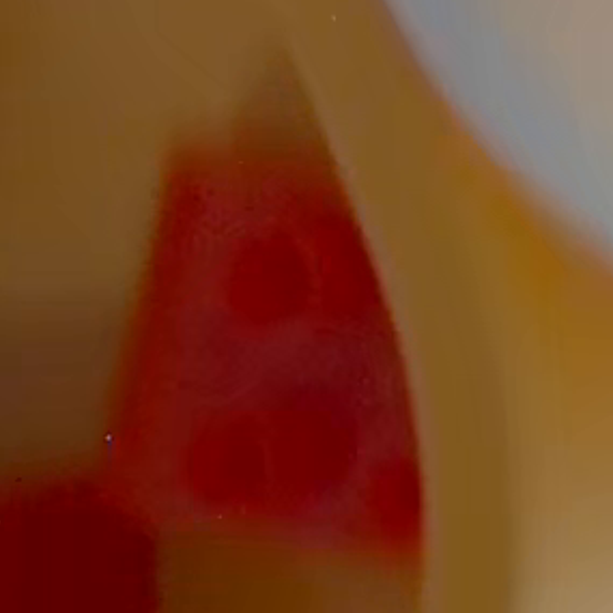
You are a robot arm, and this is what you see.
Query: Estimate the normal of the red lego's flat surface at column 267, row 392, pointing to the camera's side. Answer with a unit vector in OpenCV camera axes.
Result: x=-0.64, y=0.07, z=-0.77
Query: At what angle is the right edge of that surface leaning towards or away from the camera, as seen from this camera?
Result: Towards by 40 degrees.
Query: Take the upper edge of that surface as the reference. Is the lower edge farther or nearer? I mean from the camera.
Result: Farther.
